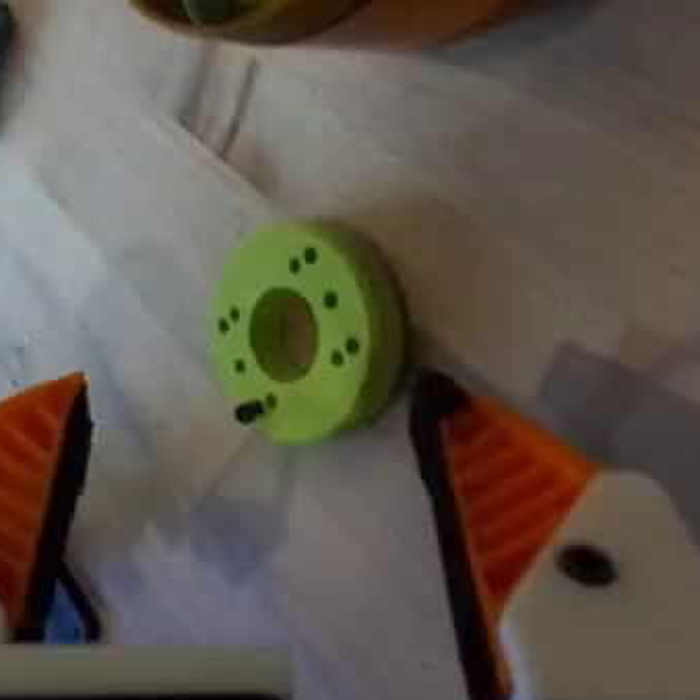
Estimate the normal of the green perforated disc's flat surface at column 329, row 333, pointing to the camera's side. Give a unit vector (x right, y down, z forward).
(-0.62, 0.08, -0.78)

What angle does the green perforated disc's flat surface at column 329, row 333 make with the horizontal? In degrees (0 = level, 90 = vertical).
1°

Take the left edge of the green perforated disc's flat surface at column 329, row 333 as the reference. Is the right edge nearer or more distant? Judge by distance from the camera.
Nearer

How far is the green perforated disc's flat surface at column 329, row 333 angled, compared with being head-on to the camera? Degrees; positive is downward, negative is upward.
5

